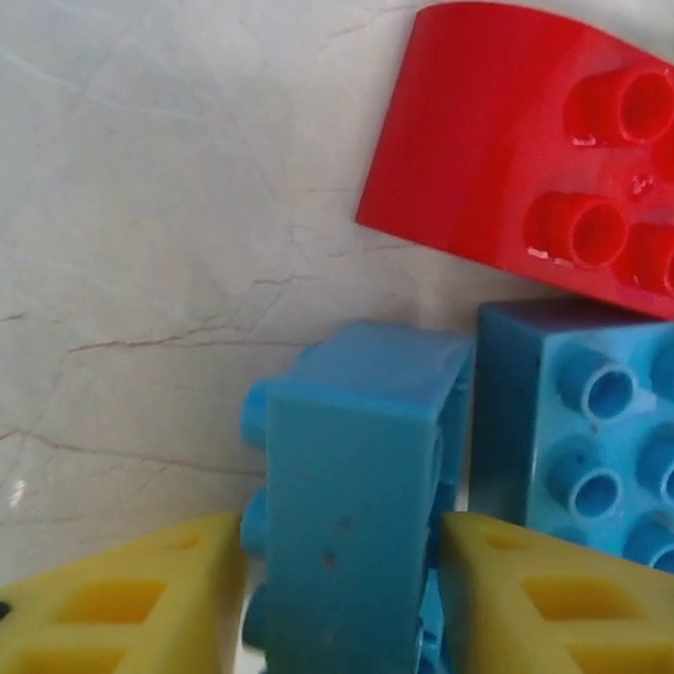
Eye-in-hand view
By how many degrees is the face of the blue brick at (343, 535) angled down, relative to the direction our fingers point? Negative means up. -11
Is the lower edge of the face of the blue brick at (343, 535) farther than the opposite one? yes
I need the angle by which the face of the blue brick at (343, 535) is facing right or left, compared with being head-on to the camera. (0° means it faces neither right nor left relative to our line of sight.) 15 degrees left
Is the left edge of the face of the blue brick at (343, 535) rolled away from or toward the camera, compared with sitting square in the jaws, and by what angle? 13 degrees away from the camera
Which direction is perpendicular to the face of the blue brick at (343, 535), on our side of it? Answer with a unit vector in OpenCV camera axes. x=-0.23, y=0.27, z=-0.94
